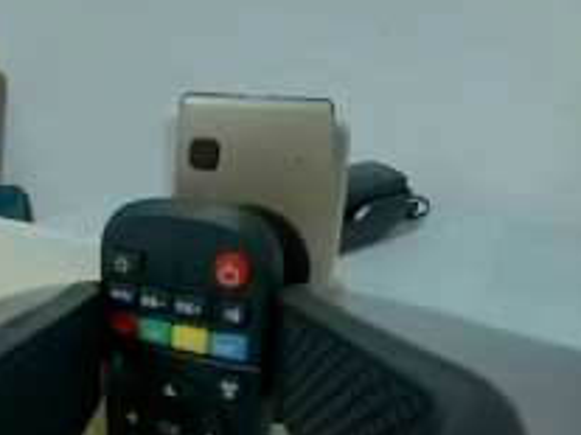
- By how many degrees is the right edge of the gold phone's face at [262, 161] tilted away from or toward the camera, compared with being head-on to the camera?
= 3 degrees toward
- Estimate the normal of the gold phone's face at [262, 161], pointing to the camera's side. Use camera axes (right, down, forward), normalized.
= (0.01, 0.25, -0.97)
